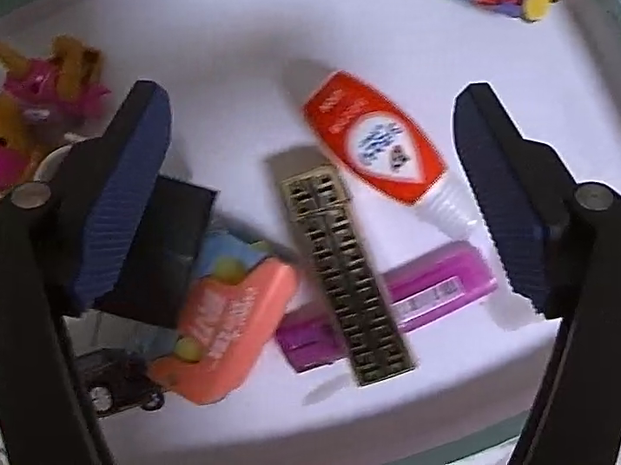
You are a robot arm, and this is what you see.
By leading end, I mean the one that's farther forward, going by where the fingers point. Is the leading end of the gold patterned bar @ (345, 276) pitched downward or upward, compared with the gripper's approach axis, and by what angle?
Up by 38 deg
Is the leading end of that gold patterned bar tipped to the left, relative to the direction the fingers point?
Yes
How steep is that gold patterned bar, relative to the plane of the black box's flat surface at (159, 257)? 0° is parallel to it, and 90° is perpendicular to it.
18 deg
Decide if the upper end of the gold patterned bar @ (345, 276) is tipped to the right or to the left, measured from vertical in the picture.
Left
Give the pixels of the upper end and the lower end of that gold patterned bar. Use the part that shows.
(305, 168) and (387, 380)
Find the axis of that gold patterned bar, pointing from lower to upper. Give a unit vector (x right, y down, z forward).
x=-0.32, y=-0.94, z=0.11
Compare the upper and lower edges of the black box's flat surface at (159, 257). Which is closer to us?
Upper
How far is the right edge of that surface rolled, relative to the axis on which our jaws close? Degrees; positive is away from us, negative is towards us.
22
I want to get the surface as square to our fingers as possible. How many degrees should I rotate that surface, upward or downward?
Turn it down by 39 deg
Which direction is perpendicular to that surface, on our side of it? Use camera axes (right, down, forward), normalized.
x=0.39, y=0.10, z=-0.92
